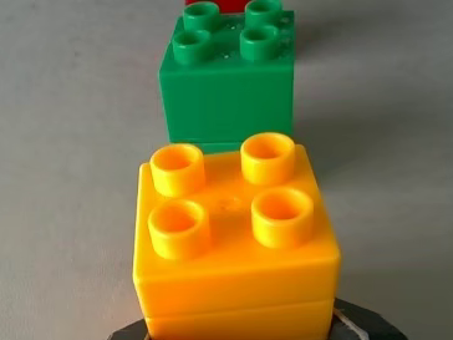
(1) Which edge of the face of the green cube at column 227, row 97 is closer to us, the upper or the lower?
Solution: The upper edge.
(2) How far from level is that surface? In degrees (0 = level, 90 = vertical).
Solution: 89 degrees.
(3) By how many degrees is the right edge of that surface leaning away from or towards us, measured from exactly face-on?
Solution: 4 degrees towards us.
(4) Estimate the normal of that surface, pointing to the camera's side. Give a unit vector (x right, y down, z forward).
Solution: x=-0.07, y=0.61, z=-0.79
